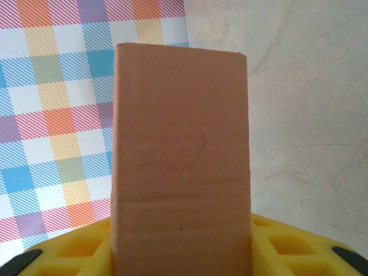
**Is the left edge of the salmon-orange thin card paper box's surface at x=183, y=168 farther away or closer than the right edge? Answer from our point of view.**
Closer.

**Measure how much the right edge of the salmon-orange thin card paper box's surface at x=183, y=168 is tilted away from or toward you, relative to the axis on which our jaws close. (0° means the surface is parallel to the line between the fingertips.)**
Away from me by 11°.

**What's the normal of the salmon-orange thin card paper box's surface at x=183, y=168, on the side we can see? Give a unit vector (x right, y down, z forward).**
x=0.18, y=-0.06, z=-0.98

